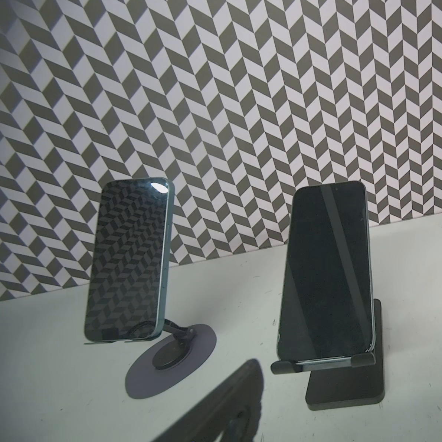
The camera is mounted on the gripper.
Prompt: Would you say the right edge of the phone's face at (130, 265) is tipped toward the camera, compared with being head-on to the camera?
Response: yes

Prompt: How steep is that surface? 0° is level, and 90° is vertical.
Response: 52°

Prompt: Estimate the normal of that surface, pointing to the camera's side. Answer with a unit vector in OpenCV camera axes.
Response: [-0.56, -0.20, -0.80]

